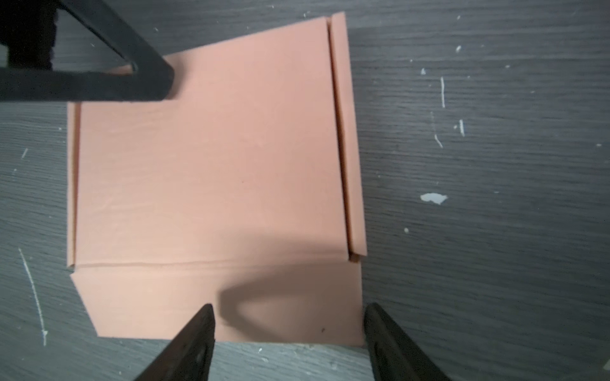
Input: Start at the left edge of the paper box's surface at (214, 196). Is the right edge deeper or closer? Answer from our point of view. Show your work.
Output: Normal (right, down, forward): (-0.13, -0.01, -0.99)
Result: Closer
